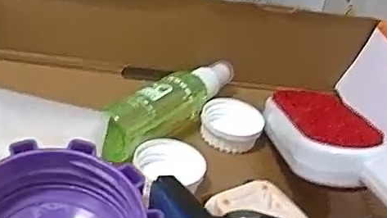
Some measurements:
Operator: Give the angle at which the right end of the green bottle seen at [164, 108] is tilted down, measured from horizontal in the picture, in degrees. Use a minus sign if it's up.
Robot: -31
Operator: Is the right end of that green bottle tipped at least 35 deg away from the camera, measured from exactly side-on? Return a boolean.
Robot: True
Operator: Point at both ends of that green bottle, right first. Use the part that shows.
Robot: [231, 66] and [97, 148]
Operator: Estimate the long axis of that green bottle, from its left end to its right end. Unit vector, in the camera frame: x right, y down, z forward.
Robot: (0.55, -0.35, 0.75)
